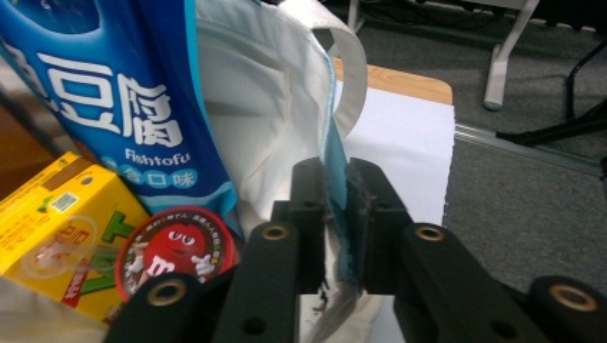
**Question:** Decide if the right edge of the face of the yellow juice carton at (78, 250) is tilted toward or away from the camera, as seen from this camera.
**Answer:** Away.

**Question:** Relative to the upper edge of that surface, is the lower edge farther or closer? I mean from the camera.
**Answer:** Farther.

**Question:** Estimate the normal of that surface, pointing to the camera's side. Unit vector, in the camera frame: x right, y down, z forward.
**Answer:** [0.88, 0.36, -0.31]

